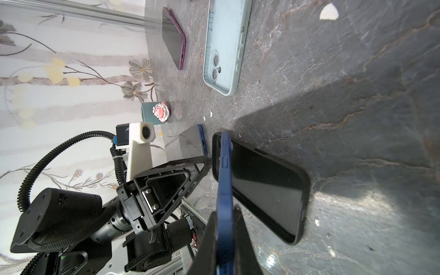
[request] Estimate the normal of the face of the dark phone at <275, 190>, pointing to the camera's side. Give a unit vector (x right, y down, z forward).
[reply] [-0.86, 0.20, -0.48]
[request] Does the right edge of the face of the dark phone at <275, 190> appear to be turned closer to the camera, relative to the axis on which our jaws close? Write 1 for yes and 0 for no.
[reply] 1
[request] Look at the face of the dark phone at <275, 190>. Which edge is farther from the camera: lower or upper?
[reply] Lower.
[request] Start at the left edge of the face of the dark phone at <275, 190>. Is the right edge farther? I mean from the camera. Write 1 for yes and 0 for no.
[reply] 0
